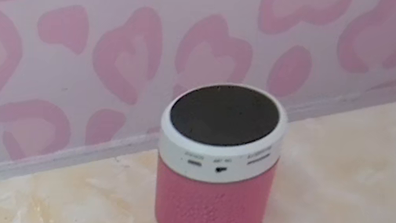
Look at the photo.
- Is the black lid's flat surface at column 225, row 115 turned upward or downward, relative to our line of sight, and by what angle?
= 57° upward.
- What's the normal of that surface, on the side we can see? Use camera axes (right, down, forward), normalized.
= [0.06, -0.84, -0.54]
